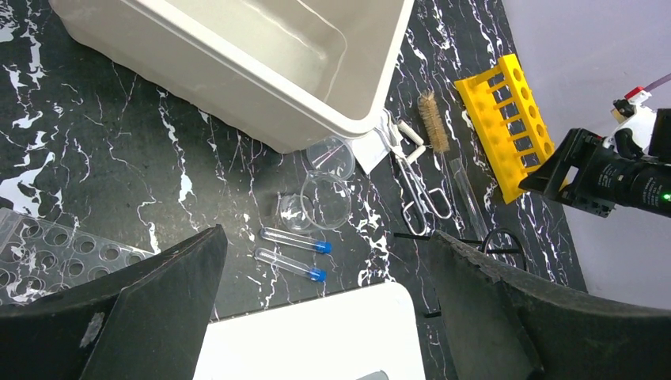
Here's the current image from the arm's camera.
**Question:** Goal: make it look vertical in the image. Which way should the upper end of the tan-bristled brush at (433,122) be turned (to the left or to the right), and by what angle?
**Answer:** turn it to the right by 19 degrees

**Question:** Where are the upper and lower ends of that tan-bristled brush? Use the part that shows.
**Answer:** (423,92) and (443,152)

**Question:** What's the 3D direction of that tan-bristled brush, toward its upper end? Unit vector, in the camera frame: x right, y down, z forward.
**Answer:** x=-0.33, y=-0.95, z=-0.03

